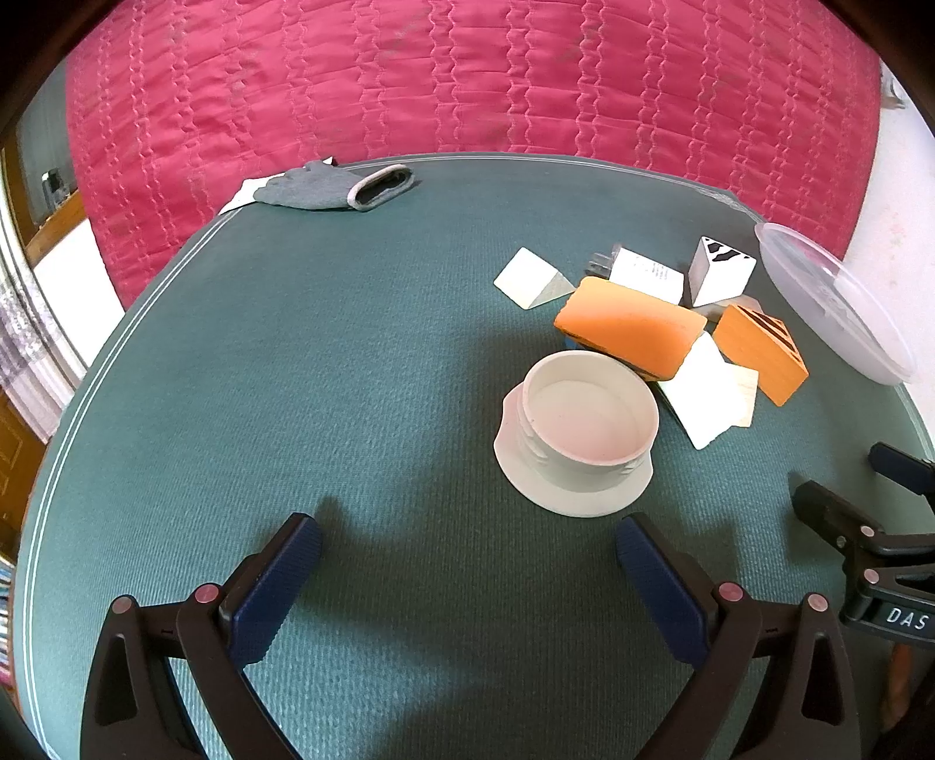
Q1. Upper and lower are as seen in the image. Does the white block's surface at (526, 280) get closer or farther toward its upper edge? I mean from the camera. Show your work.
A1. Normal (right, down, forward): (-0.56, -0.17, -0.81)
Result: Farther

